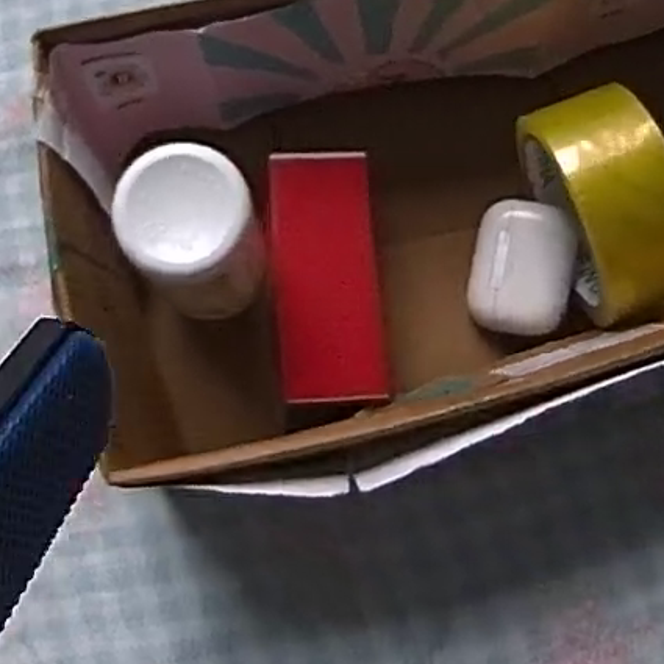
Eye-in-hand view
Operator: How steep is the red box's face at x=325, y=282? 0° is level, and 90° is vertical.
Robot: 5°
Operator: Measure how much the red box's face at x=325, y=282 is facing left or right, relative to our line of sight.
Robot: right by 3°
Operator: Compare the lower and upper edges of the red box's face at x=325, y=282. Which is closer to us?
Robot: lower
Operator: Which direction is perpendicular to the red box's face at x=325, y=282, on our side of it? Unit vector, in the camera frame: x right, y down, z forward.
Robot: x=0.06, y=-0.19, z=-0.98
